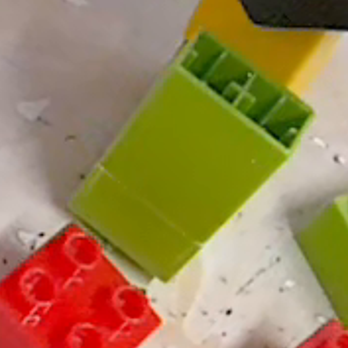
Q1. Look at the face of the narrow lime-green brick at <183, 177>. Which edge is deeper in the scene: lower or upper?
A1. lower

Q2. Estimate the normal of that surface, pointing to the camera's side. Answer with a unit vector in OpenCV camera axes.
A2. (-0.43, 0.52, -0.74)

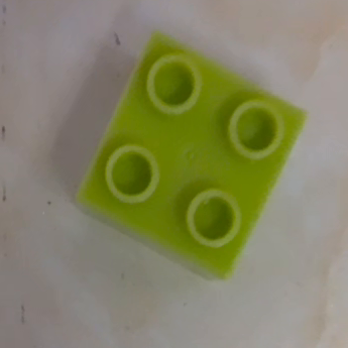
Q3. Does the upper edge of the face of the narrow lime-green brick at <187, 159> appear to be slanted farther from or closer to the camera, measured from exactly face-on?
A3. farther

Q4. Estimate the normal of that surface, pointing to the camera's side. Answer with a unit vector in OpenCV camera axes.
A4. (0.06, -0.17, -0.98)

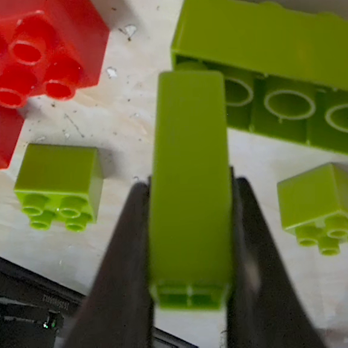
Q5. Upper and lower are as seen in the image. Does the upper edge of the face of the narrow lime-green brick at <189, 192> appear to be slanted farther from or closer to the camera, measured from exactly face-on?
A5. farther

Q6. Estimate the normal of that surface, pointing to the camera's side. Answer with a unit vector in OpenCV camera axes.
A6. (0.04, -0.34, -0.94)

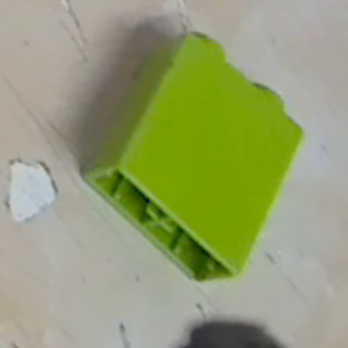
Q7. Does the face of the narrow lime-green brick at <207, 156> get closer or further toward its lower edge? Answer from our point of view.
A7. closer

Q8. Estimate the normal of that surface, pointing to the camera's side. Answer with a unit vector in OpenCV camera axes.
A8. (0.55, -0.17, -0.82)

